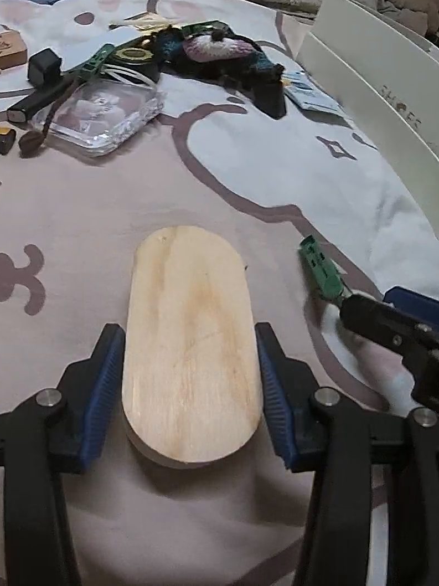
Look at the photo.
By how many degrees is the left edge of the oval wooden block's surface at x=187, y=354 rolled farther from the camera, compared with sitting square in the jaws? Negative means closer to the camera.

-4

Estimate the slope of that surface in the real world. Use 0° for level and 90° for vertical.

9°

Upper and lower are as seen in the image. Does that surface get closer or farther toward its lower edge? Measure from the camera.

closer

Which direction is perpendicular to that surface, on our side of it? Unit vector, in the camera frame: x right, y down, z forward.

[0.16, -0.55, -0.82]

